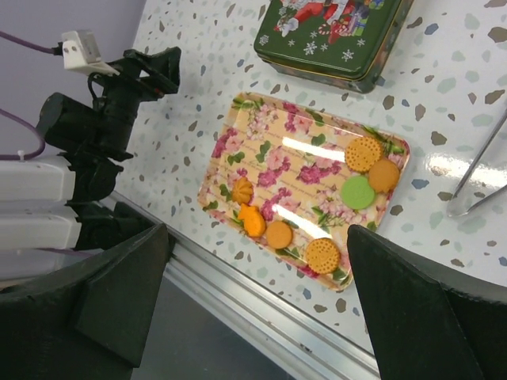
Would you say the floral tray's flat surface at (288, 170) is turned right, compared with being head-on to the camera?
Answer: No
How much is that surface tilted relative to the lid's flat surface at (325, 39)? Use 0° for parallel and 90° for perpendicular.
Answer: 2 deg
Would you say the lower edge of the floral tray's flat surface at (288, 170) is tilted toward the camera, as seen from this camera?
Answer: Yes
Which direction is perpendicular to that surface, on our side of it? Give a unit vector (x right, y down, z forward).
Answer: [-0.56, -0.10, -0.83]
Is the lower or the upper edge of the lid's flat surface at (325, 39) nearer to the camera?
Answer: The lower edge
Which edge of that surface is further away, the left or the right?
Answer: The left edge
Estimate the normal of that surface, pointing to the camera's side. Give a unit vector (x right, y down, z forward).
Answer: [-0.53, -0.08, -0.84]
